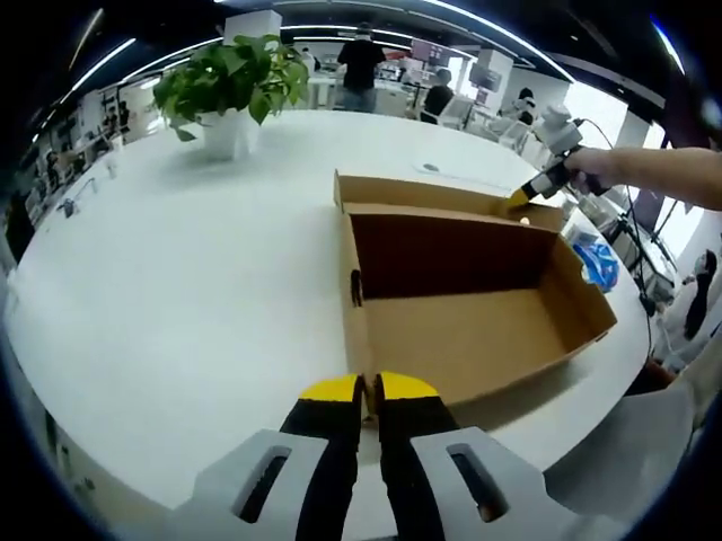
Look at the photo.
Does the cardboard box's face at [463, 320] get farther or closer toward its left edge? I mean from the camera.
closer
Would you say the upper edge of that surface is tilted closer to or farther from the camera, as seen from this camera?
farther
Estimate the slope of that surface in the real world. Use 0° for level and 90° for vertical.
1°
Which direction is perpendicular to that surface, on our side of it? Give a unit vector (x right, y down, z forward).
x=0.10, y=-0.66, z=-0.75
